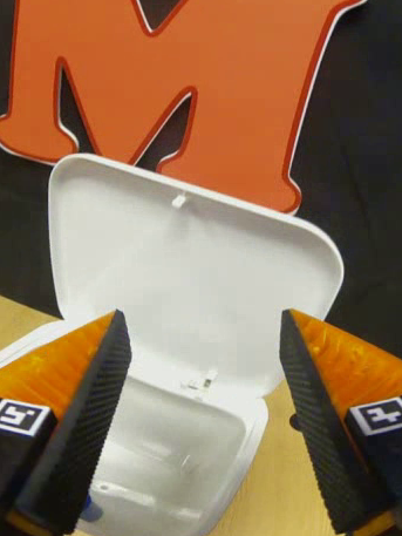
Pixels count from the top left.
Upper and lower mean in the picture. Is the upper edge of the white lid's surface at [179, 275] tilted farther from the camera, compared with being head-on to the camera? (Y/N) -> N
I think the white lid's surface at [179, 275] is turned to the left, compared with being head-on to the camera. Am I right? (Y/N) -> Y
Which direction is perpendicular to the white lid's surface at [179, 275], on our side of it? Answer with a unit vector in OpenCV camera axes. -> (-0.42, 0.49, -0.76)
